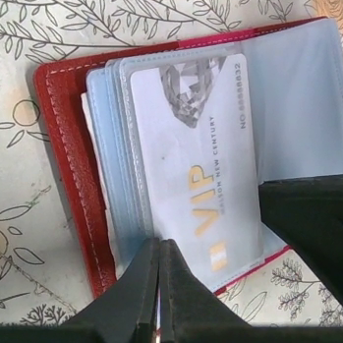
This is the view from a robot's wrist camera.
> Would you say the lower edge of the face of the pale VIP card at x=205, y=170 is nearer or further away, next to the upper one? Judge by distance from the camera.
further away
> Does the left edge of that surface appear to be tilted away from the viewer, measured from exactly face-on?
no
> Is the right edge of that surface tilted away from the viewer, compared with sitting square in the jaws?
yes
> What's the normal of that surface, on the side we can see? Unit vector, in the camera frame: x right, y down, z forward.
x=0.62, y=0.12, z=-0.78
